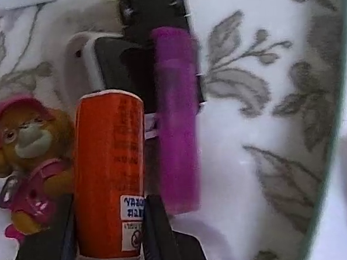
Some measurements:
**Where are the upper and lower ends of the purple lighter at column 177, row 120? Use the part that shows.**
column 174, row 27 and column 178, row 214

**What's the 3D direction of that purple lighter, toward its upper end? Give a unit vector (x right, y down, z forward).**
[-0.02, -1.00, 0.01]

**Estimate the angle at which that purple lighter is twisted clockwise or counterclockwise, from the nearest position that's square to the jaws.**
1 degree counterclockwise

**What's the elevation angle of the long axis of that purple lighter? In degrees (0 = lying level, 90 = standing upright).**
20 degrees

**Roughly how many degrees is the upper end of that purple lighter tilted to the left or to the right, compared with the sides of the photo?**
1 degree to the left

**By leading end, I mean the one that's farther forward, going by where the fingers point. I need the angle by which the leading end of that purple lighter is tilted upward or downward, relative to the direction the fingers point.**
71 degrees upward

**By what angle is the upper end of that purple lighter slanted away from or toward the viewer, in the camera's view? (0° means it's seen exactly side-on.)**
2 degrees away from the viewer

